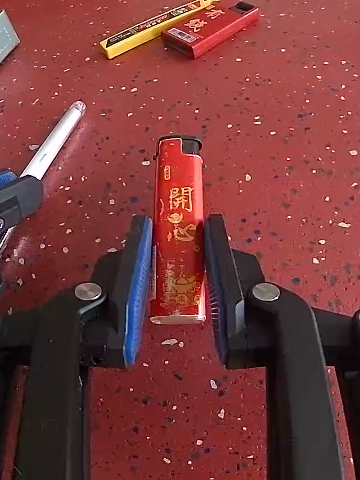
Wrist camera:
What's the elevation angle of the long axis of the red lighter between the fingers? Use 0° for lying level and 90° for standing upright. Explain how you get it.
Ends: lower <179, 324>; upper <176, 134>
Axis, upper to lower (right, down, forward): [0.02, 0.92, -0.39]
Up: [-0.16, -0.42, -0.89]
Result: 3 deg

